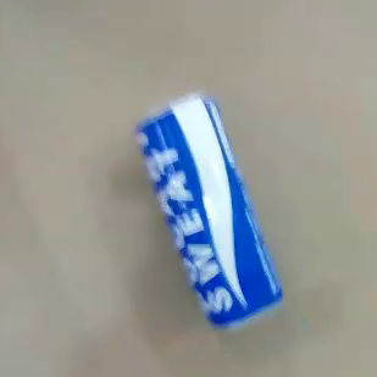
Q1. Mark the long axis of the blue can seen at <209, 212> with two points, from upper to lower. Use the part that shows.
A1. <172, 102> and <249, 320>

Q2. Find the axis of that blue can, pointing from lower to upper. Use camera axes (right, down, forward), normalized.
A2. [-0.33, -0.94, 0.04]

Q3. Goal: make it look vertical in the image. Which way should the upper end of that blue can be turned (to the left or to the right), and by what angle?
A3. turn it right by 19°

